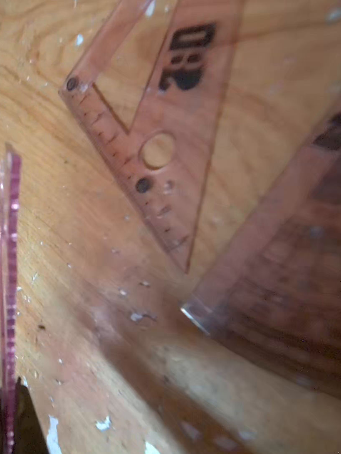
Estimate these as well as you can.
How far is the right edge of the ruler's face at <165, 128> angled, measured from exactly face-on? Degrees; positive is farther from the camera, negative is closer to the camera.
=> -24
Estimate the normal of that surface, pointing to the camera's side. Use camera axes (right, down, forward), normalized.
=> (-0.37, 0.00, -0.93)
